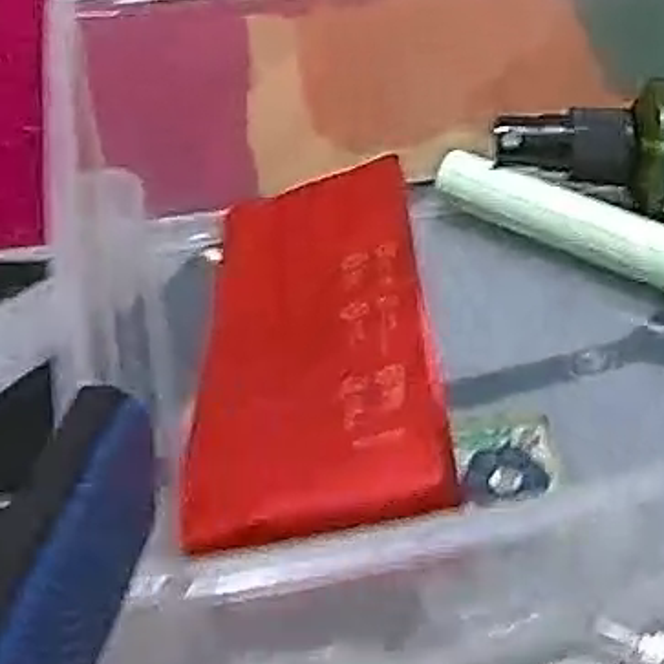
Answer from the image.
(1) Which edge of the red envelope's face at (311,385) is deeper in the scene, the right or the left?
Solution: Left.
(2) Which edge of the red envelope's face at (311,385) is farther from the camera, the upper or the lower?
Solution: Upper.
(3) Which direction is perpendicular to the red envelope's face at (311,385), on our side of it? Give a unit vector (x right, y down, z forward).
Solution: [-0.33, -0.74, -0.58]
